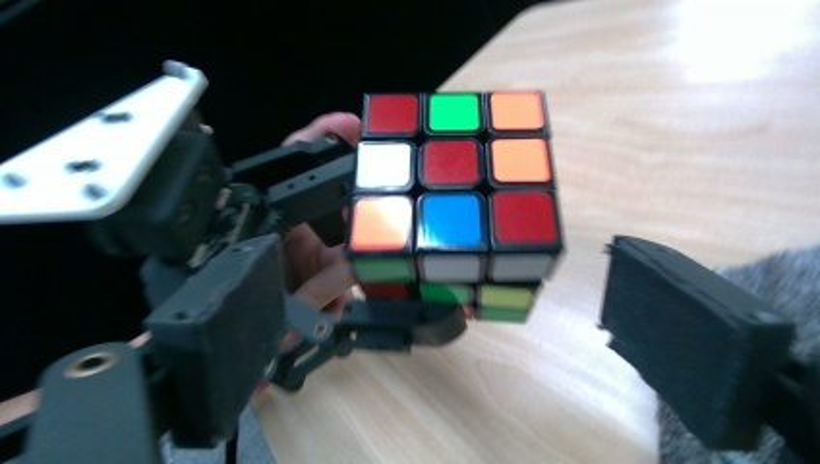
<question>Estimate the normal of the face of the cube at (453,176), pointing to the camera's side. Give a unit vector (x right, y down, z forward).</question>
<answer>x=-0.04, y=-0.44, z=-0.90</answer>
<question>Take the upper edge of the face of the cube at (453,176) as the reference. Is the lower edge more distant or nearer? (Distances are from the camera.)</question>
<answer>nearer</answer>
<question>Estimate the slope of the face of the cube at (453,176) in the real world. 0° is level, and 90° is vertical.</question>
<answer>35 deg</answer>
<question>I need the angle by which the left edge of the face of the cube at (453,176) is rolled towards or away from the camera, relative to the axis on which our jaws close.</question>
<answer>away from the camera by 3 deg</answer>
